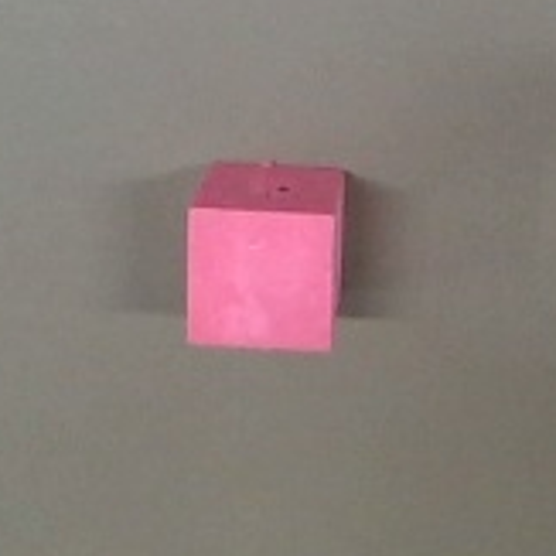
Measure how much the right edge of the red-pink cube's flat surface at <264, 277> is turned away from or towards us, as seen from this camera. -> 6 deg towards
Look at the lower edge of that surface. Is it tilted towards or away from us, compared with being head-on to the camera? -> Away
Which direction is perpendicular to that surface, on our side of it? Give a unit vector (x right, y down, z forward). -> [-0.08, 0.35, -0.93]
